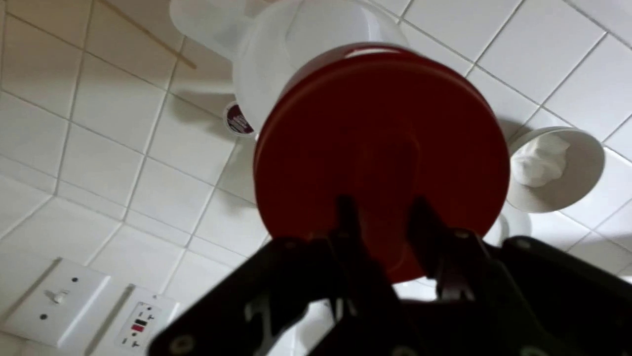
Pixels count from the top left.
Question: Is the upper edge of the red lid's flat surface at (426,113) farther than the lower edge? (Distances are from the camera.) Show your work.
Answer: Normal (right, down, forward): x=-0.01, y=0.49, z=-0.87
Result: No

